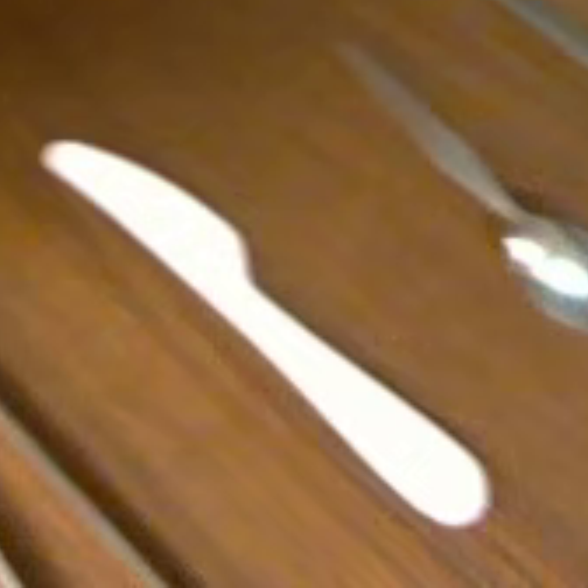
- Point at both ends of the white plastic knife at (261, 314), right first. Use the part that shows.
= (476, 523) and (68, 125)
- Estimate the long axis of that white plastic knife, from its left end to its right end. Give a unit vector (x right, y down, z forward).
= [0.71, 0.65, -0.25]
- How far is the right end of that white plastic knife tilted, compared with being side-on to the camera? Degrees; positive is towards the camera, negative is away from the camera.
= 16
